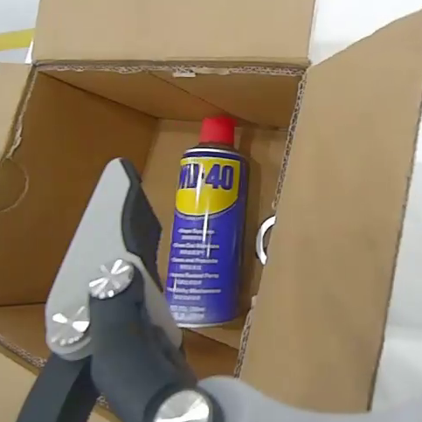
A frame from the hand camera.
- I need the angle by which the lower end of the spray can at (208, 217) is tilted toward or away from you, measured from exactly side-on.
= toward by 4 degrees
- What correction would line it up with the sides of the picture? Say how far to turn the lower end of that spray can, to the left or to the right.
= turn it right by 5 degrees
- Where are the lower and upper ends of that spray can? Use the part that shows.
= (200, 326) and (216, 116)
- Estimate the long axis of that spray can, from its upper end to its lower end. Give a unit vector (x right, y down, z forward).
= x=-0.05, y=1.00, z=-0.08
